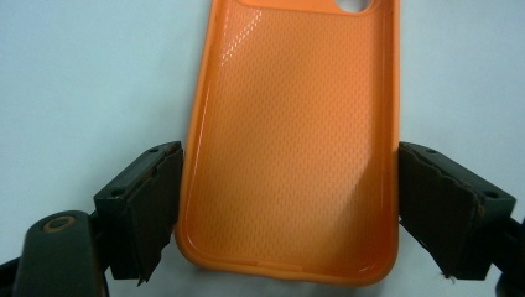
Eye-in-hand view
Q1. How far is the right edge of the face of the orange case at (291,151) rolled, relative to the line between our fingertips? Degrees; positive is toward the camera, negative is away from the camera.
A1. 1

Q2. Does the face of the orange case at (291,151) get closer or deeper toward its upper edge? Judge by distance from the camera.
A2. Deeper

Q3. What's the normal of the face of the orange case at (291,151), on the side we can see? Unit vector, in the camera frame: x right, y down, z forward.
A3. (-0.02, -0.23, -0.97)

